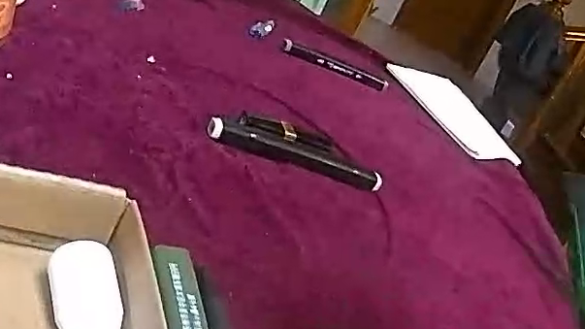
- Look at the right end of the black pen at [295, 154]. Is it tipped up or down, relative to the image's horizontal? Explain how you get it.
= Ends: right [381, 184]; left [207, 127]
Result: down
